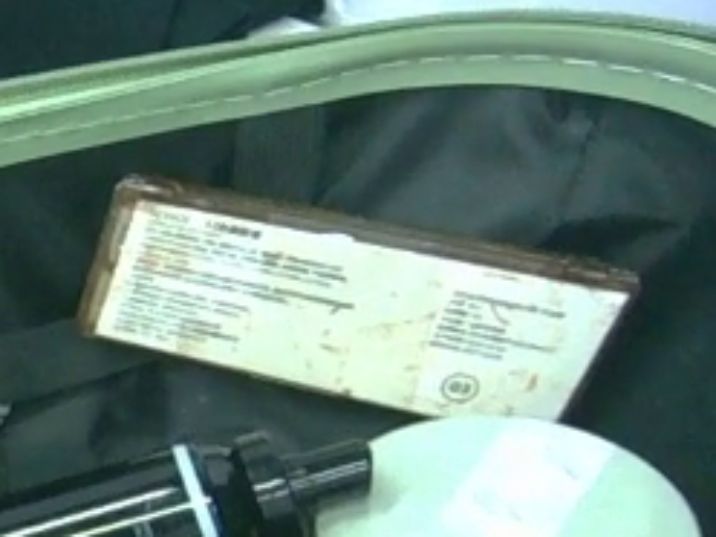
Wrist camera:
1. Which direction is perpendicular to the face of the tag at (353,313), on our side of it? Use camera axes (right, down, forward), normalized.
(0.02, 0.26, -0.97)
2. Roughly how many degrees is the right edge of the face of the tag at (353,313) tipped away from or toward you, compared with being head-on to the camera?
away by 1°
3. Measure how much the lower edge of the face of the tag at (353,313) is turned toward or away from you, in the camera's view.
away by 16°
